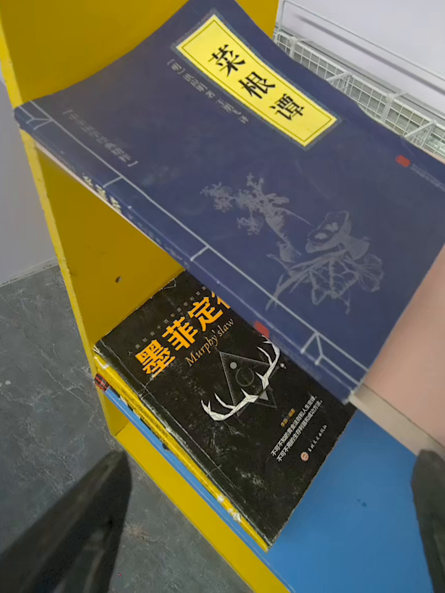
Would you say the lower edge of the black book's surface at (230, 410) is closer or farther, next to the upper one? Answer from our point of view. closer
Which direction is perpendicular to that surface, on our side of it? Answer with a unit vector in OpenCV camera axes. (0.04, -0.55, -0.84)
